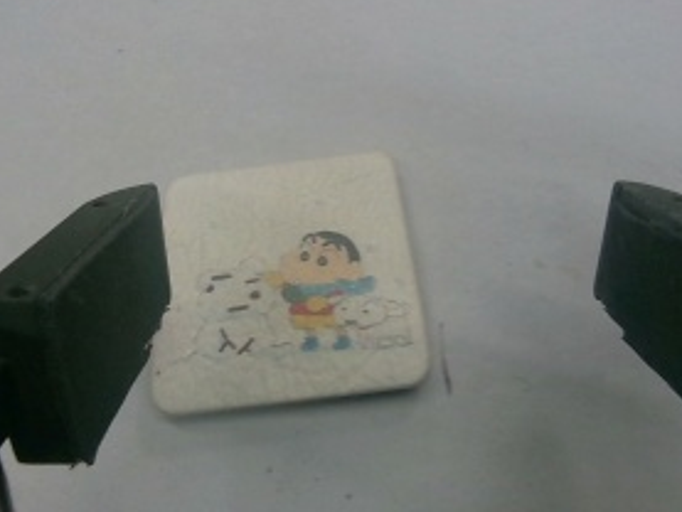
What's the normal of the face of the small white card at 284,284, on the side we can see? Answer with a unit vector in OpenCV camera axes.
(-0.10, -0.39, -0.92)

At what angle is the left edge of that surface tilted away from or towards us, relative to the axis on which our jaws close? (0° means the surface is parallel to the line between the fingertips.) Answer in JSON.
{"direction": "away", "degrees": 6}

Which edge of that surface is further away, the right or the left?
left

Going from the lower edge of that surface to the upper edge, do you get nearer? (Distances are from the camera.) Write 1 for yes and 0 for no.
0

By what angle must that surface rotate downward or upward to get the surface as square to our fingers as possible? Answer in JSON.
{"turn": "down", "degrees": 45}

